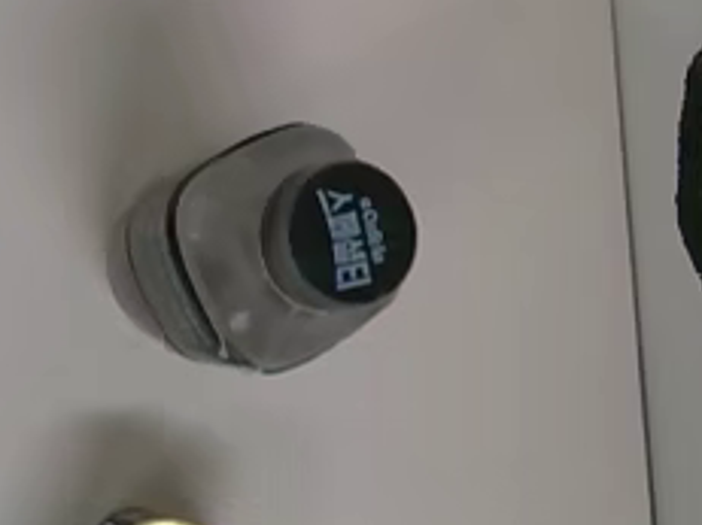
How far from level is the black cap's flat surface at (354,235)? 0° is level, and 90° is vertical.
1°

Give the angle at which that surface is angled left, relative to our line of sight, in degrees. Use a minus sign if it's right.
-22

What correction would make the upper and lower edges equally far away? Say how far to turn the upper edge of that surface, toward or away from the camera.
turn it 4° toward the camera

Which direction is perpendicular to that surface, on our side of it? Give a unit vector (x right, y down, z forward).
[0.37, -0.04, -0.93]

